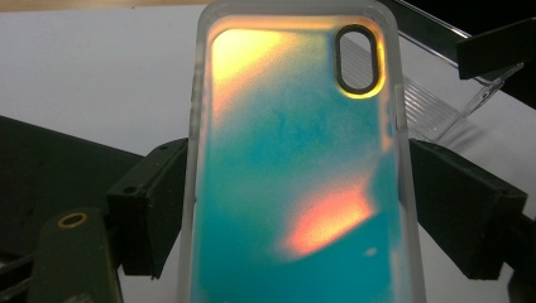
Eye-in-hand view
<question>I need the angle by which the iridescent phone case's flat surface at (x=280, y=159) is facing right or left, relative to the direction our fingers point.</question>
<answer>left by 4°</answer>
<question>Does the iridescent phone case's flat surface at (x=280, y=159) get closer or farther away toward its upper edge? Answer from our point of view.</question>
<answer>farther away</answer>
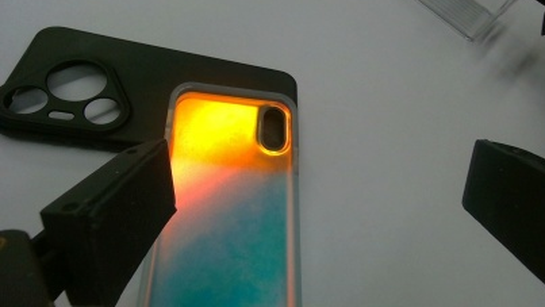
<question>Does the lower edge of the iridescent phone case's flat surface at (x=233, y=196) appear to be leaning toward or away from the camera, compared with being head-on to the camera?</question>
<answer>toward the camera</answer>
